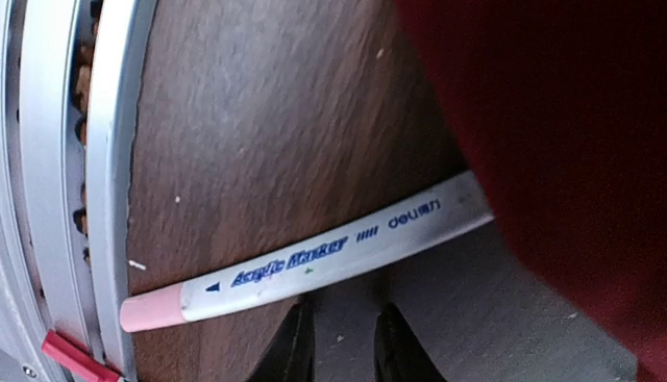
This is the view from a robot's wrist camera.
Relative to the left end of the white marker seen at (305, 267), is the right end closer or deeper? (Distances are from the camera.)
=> Closer
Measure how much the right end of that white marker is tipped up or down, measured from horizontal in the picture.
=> Up by 19 degrees
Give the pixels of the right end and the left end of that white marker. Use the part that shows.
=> (482, 193) and (119, 319)
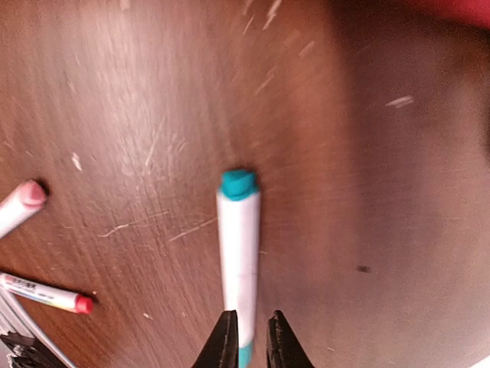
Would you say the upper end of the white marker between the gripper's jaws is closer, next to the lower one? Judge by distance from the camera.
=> Yes
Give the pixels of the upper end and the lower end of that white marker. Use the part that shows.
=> (235, 170) and (248, 367)
